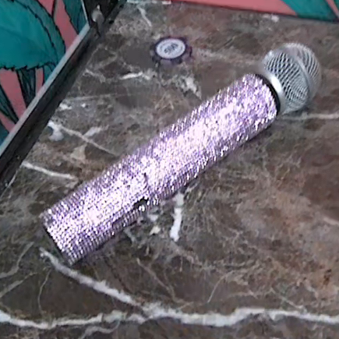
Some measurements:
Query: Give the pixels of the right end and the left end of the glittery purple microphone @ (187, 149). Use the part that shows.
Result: (314, 56) and (56, 244)
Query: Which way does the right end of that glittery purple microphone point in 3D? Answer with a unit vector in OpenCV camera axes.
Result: (0.78, -0.54, 0.32)
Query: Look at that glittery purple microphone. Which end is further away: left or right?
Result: the right end
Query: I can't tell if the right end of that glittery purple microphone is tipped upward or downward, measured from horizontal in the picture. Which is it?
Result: upward
